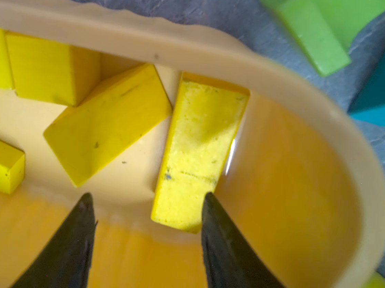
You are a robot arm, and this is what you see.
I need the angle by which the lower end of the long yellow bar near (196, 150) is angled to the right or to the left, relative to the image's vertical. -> 18° to the left
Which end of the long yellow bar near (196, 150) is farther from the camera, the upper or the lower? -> the lower end
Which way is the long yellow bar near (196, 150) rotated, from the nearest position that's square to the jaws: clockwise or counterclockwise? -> clockwise
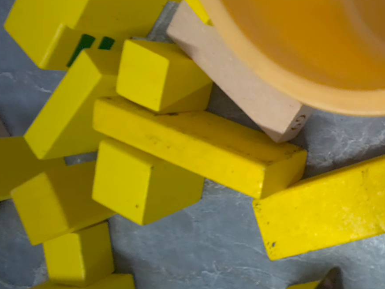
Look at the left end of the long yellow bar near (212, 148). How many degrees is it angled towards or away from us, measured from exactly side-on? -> 39° away from us
